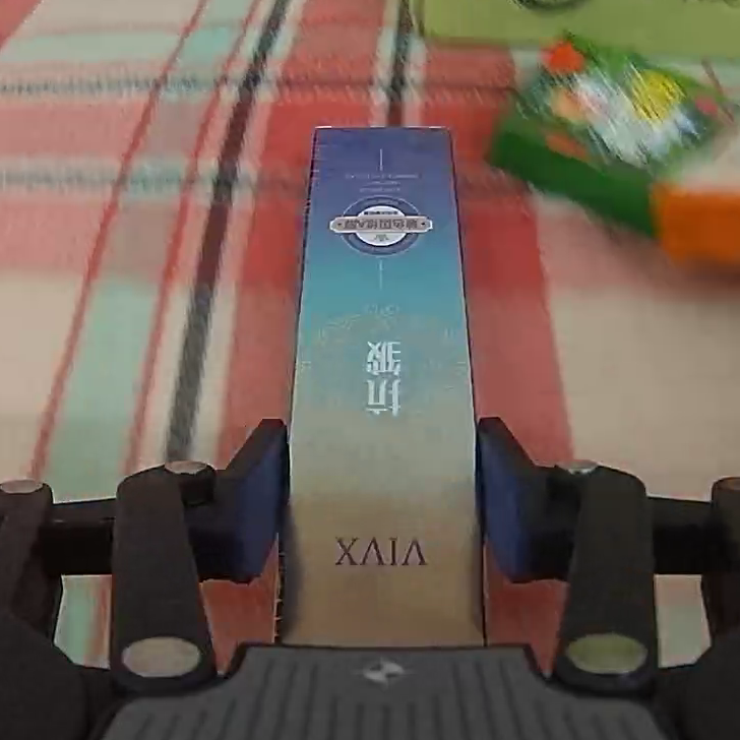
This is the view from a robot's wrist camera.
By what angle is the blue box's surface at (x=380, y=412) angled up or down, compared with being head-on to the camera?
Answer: Up by 29 degrees
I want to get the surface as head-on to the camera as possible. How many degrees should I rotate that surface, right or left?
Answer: Turn it left by 1 degree
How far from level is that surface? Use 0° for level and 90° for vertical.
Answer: 1 degree
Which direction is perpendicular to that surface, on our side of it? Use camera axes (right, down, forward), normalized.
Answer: x=0.00, y=-0.54, z=-0.84
